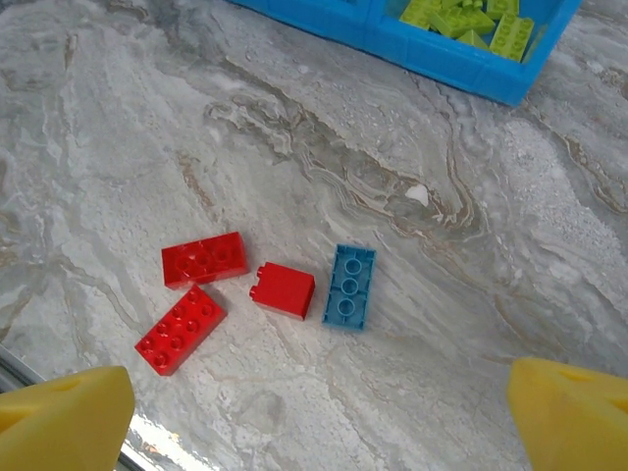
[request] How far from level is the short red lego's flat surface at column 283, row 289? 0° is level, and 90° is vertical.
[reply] 1°
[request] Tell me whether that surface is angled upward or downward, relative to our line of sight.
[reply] upward
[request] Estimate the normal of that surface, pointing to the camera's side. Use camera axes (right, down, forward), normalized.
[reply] (-0.05, -0.34, -0.94)
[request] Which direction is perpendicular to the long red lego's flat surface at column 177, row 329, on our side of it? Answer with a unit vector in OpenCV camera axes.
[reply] (-0.02, -0.34, -0.94)
